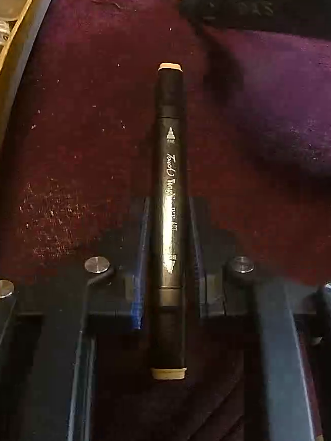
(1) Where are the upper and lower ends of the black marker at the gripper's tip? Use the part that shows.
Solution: column 170, row 63 and column 165, row 379
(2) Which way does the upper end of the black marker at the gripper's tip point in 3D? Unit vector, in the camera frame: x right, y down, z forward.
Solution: x=0.02, y=-0.96, z=0.29
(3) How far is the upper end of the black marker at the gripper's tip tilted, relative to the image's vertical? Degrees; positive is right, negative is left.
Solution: 1
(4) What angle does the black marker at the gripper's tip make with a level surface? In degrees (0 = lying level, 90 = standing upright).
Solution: 2 deg
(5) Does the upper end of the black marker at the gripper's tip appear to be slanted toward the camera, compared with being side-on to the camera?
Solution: no
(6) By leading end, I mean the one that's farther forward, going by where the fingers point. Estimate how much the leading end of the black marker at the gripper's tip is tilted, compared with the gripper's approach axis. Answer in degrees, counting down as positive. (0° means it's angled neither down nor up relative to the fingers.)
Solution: -40
